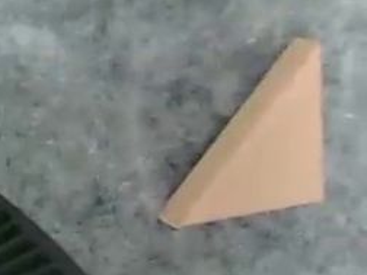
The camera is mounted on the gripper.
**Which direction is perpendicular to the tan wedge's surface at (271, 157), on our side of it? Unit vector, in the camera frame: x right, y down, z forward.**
[0.48, 0.21, -0.85]

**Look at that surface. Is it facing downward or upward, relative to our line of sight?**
down

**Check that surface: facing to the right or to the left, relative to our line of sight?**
right

